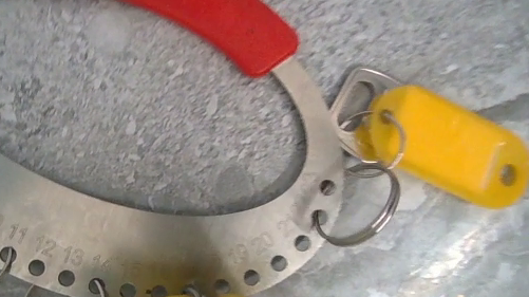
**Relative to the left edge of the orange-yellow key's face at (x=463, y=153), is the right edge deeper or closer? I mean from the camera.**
deeper

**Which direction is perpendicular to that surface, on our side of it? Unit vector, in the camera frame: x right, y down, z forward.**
[0.24, -0.02, -0.97]

